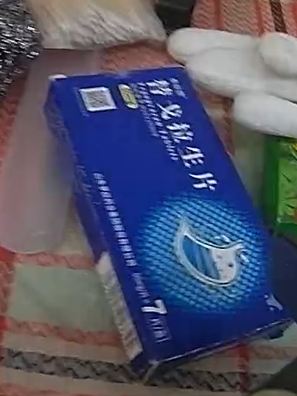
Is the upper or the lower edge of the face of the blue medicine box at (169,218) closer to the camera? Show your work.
Normal (right, down, forward): [0.26, -0.50, -0.83]
Result: lower

